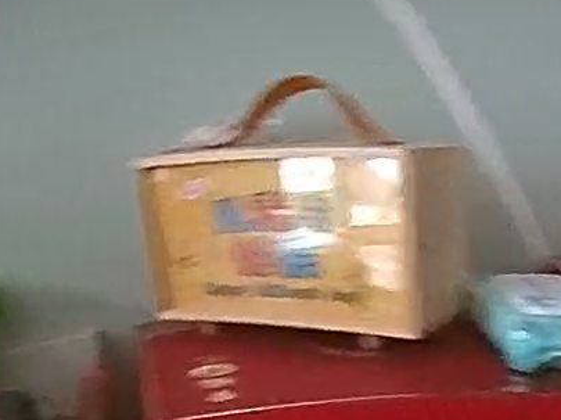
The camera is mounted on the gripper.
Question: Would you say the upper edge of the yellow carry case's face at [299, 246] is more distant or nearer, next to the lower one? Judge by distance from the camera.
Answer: nearer

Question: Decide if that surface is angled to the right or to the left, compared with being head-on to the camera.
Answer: to the left

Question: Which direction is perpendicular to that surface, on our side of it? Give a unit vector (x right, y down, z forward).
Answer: x=-0.48, y=0.15, z=-0.86

